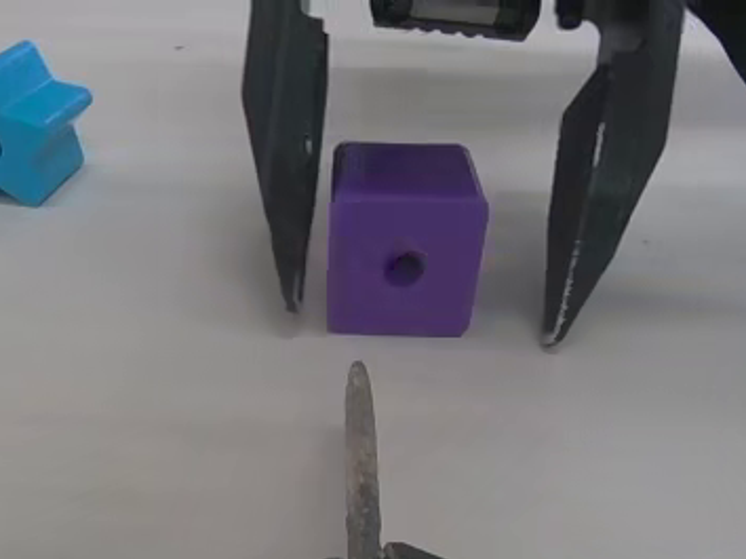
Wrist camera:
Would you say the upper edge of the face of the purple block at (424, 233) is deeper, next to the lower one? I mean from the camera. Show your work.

Normal (right, down, forward): [0.02, 0.45, -0.89]
Result: Nope

